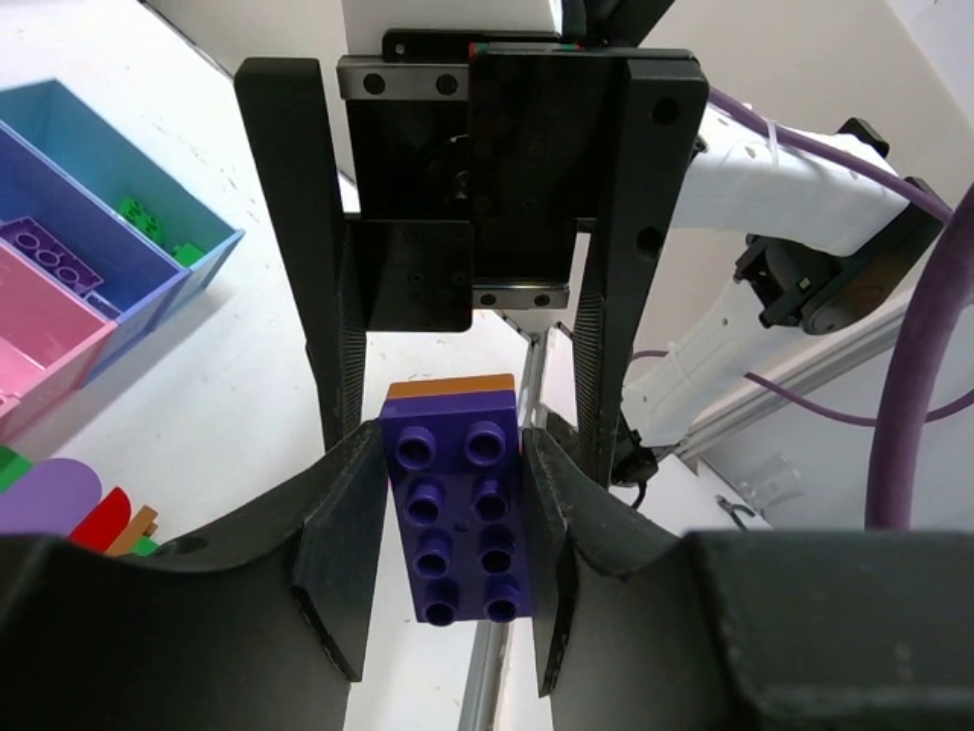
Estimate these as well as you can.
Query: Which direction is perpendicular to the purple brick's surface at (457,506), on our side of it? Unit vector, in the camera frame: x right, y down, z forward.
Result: x=0.02, y=0.35, z=-0.94
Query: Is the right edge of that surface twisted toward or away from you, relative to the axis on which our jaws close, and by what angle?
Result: 1° away
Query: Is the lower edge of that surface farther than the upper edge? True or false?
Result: true
